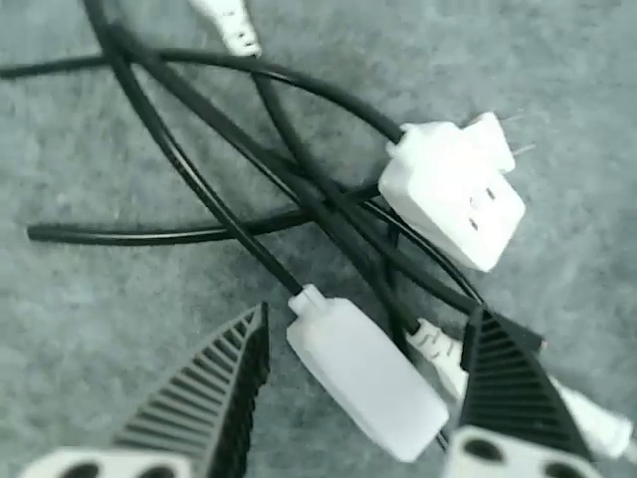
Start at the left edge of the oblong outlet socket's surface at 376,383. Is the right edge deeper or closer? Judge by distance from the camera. Deeper
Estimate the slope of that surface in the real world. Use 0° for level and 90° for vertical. 3°
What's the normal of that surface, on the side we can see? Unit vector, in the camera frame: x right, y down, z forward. [0.20, -0.09, -0.98]
